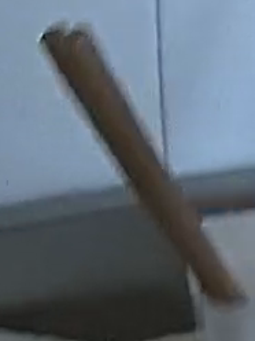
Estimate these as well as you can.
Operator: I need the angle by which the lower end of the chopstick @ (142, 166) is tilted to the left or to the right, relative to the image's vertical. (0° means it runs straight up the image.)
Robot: Right by 32°.
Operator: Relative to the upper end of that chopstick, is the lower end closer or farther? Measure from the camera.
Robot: Farther.
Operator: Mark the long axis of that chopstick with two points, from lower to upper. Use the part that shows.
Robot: (235, 307) and (55, 24)
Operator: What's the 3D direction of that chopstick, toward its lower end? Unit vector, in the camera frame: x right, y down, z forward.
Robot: (0.48, 0.70, 0.53)
